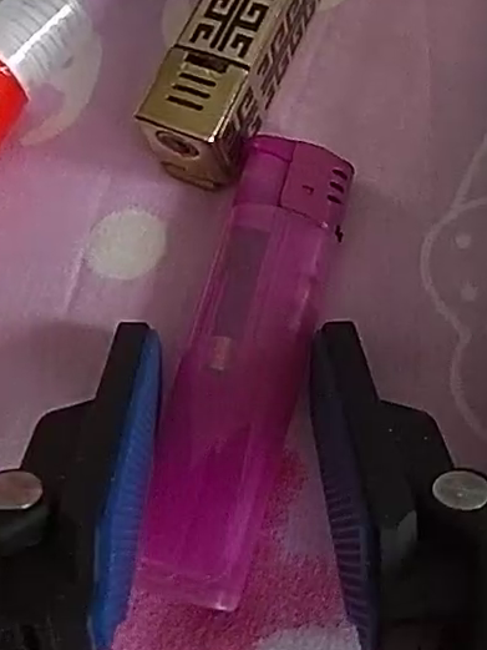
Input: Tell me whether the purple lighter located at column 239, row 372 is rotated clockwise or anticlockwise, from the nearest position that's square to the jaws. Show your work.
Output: Ends: upper column 299, row 141; lower column 175, row 599
Axis, lower to upper (right, down, forward): (0.25, -0.95, 0.21)
Fingers: (-0.02, -0.47, 0.88)
Result: Clockwise.
